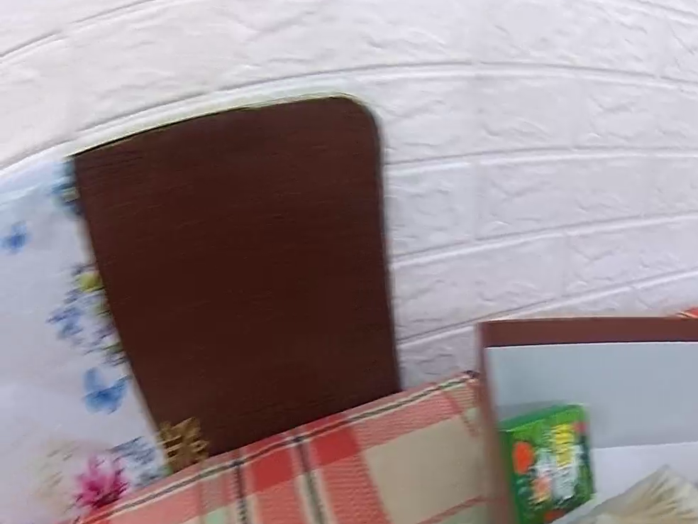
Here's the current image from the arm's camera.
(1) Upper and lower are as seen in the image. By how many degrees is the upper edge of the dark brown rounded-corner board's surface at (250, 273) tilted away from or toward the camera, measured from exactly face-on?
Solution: 15° toward
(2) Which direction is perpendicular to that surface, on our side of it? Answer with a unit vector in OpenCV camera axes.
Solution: x=0.28, y=0.25, z=-0.93
